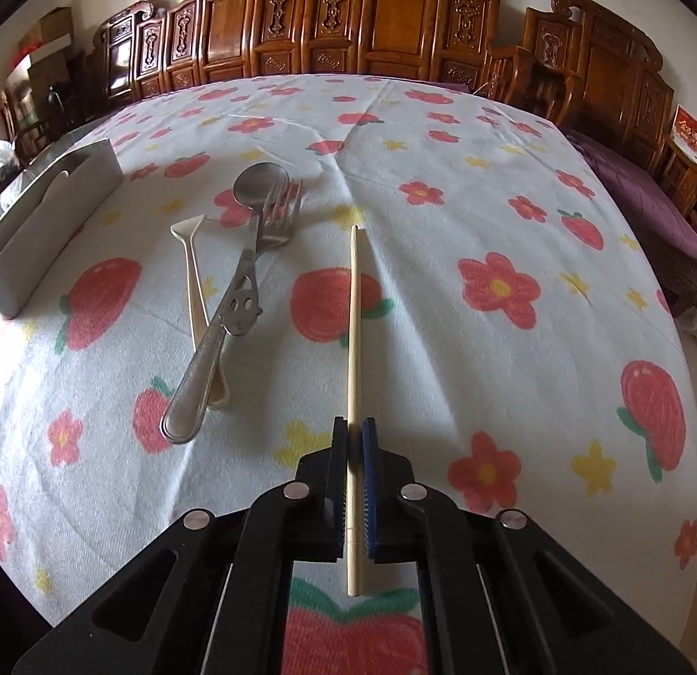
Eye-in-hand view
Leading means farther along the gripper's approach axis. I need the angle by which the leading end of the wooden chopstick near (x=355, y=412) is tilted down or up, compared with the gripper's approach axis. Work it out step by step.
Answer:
Ends: upper (x=355, y=225); lower (x=354, y=596)
Axis, lower to upper (right, down, forward): x=0.01, y=-0.82, z=0.57
Fingers: x=0.02, y=-0.22, z=0.98
Result: Up by 43 deg
